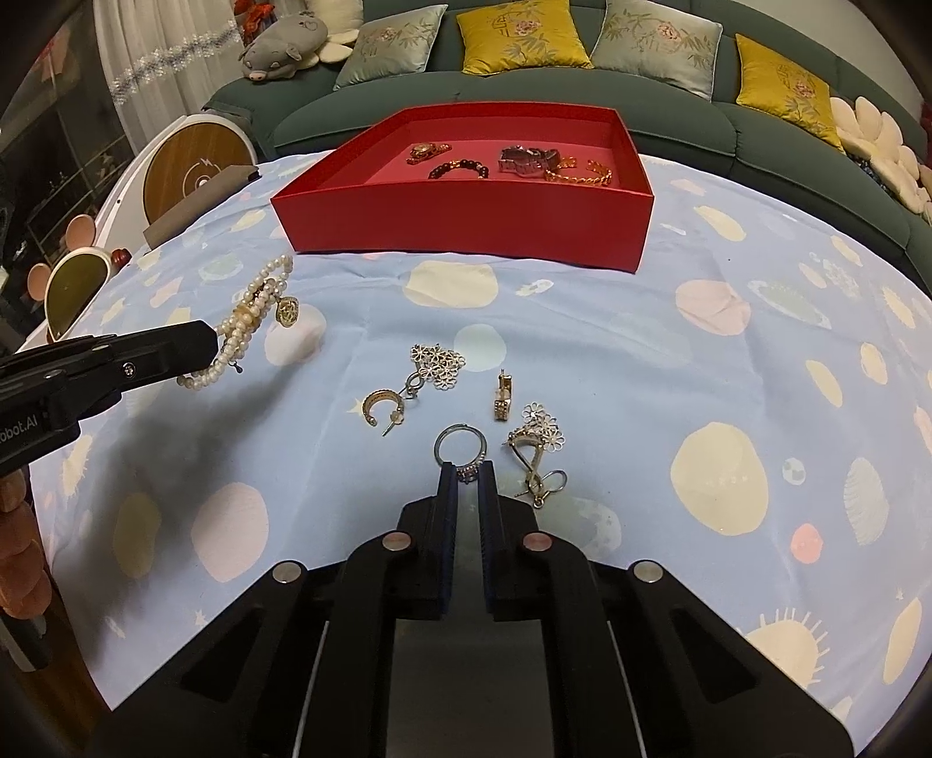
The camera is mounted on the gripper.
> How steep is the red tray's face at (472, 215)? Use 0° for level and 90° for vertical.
89 degrees
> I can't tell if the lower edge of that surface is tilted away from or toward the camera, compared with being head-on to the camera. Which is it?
Away from the camera
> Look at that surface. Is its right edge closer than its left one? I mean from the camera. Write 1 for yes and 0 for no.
1
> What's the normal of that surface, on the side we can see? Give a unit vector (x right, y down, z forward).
[-0.26, 0.81, -0.52]
